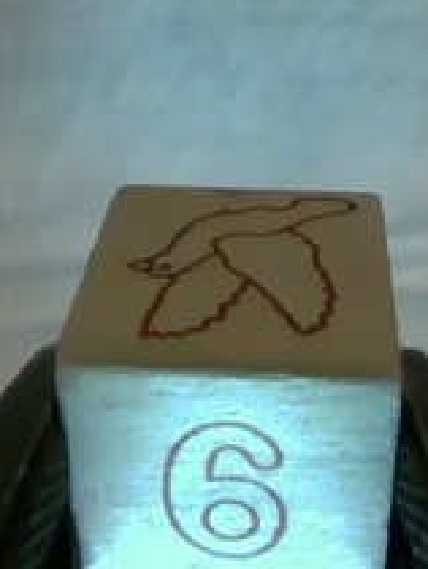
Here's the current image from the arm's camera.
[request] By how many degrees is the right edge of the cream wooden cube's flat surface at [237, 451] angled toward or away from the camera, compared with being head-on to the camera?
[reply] 5° toward
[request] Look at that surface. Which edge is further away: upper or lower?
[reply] lower
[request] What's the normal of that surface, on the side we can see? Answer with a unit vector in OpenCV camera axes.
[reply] [-0.08, 0.57, -0.82]
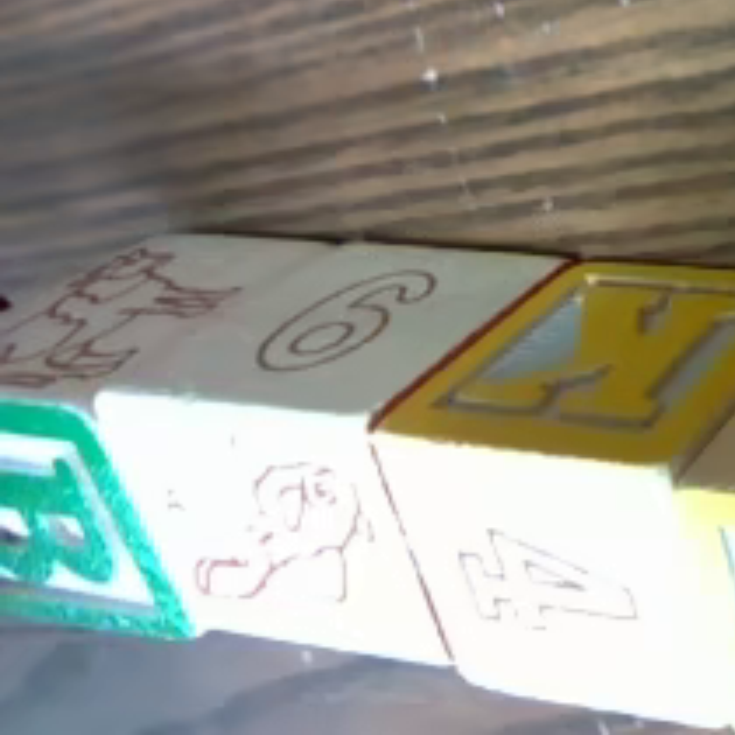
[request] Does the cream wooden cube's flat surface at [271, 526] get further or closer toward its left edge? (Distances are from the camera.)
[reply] further
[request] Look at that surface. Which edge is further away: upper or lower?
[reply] lower
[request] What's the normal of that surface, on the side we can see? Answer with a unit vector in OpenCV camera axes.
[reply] [-0.67, 0.48, -0.57]
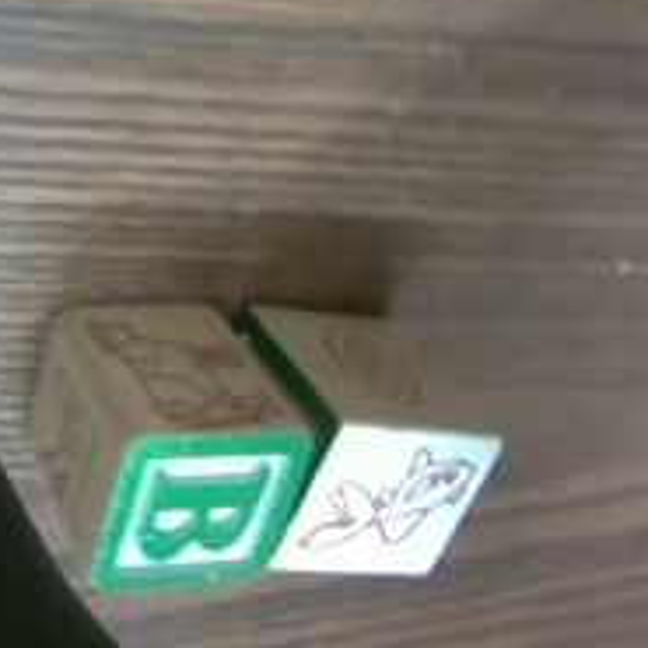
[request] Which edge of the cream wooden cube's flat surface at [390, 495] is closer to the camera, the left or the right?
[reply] left
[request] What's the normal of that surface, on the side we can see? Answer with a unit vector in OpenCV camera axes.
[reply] [0.51, 0.58, -0.64]
